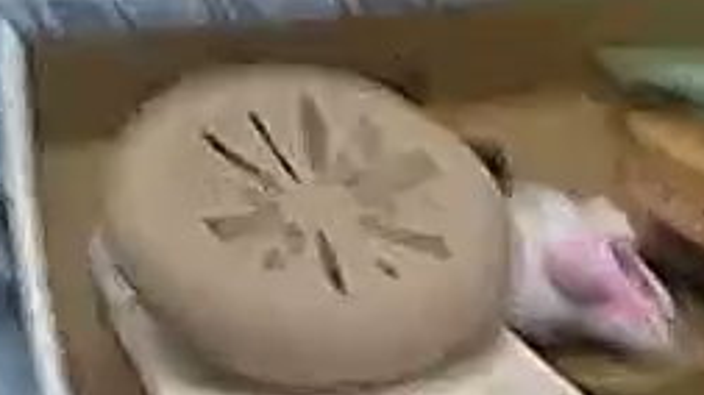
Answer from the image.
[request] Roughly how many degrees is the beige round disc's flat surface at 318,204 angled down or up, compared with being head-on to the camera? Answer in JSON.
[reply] {"direction": "up", "degrees": 44}
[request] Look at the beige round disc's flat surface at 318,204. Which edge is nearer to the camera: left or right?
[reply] Left
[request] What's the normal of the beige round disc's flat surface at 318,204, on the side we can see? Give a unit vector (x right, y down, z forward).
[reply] x=0.21, y=-0.68, z=-0.70
